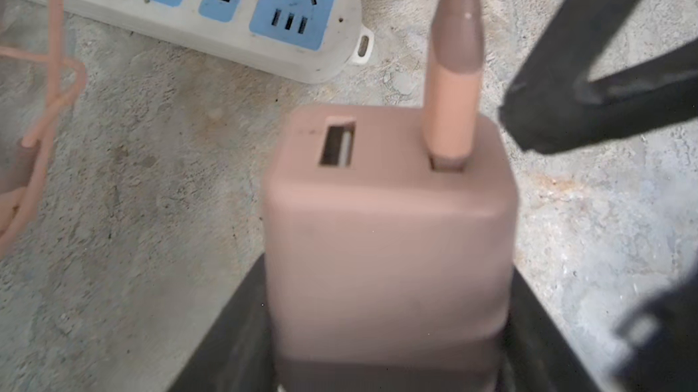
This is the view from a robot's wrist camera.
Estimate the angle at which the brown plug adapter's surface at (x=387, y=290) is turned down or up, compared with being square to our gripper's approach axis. 11 degrees up
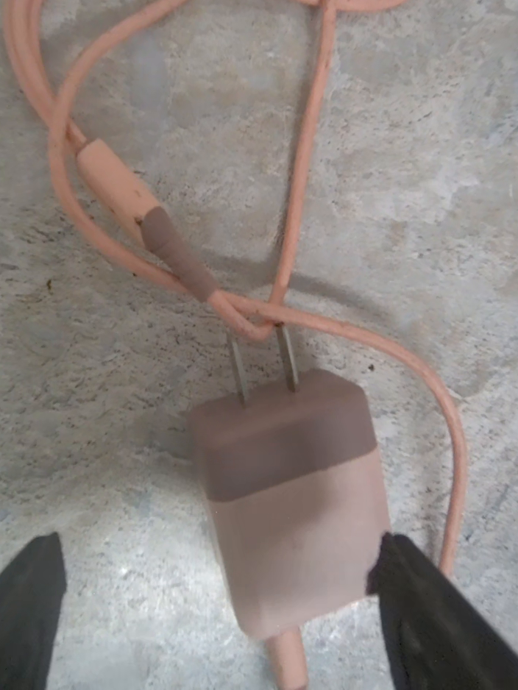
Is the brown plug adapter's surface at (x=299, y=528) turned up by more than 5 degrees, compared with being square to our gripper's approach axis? yes
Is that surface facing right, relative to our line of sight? yes
